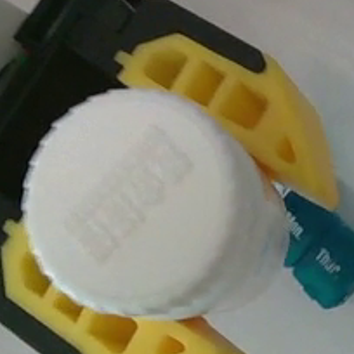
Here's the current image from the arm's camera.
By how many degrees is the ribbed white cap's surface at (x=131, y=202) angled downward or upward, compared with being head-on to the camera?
8° up.
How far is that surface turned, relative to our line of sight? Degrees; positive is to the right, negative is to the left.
-15
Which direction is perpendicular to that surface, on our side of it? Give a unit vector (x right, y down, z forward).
x=-0.19, y=-0.17, z=-0.97
